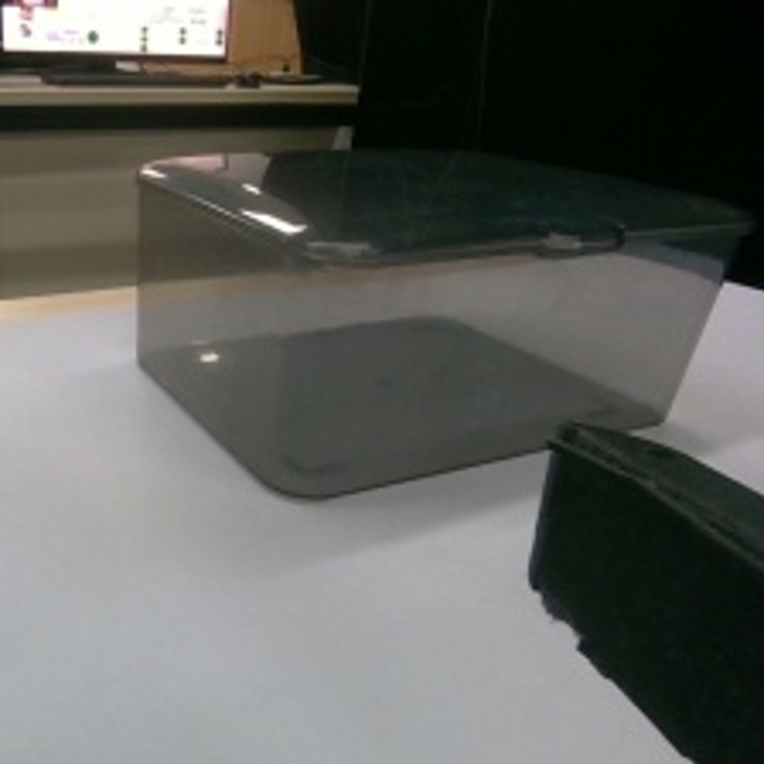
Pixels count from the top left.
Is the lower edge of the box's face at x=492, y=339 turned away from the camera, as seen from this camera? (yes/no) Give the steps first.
Normal (right, down, forward): (0.61, 0.42, -0.68)
Result: Yes
